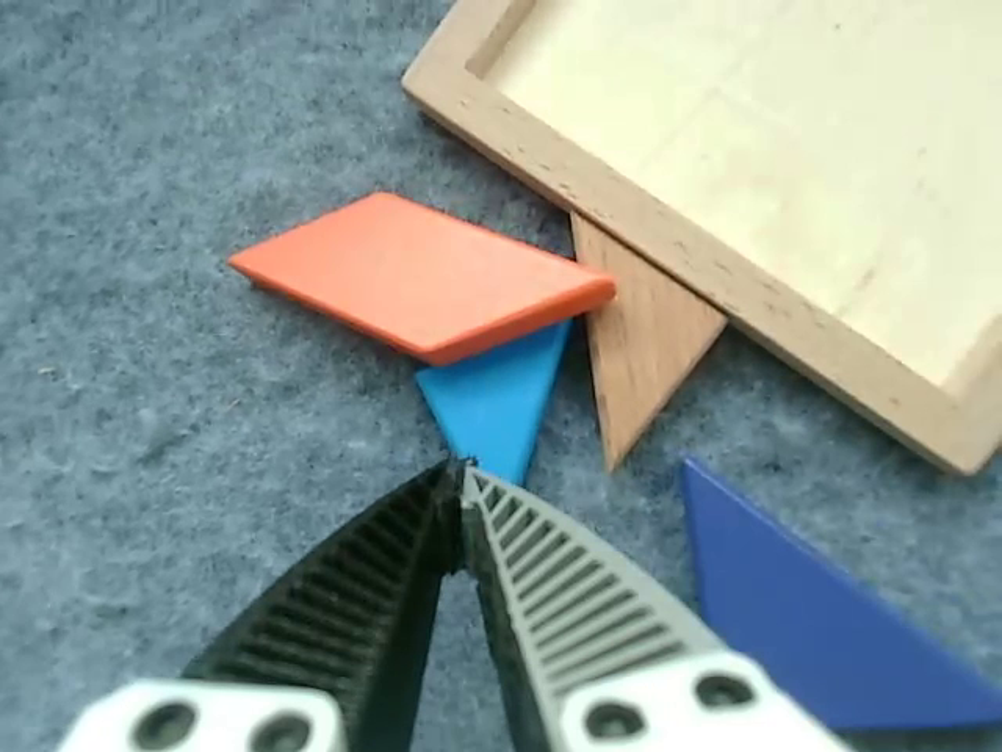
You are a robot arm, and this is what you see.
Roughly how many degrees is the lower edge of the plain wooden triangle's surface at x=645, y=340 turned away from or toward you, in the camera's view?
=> toward me by 7°
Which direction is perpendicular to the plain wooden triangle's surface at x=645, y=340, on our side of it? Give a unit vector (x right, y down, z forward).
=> (-0.17, -0.07, -0.98)
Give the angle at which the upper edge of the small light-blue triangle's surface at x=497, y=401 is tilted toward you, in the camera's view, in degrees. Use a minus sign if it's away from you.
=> -2
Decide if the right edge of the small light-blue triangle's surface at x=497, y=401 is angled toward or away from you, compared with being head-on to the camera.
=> toward me
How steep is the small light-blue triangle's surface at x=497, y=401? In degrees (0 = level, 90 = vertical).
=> 2°
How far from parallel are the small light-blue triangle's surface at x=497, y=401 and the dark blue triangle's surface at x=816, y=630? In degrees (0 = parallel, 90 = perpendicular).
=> 3°
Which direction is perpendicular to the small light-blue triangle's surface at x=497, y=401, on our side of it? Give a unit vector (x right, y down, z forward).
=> (-0.18, -0.07, -0.98)
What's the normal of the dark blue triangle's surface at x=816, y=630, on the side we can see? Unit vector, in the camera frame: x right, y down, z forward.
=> (-0.18, -0.12, -0.98)
